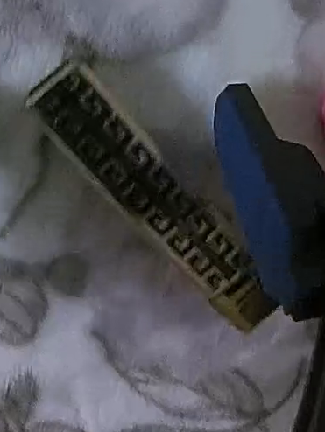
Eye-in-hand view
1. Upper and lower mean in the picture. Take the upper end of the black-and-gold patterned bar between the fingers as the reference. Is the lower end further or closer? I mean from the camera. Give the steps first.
Ends: lower 271,313; upper 44,78
Axis, upper to lower (right, down, forward): [0.63, 0.67, 0.40]
Result: Further
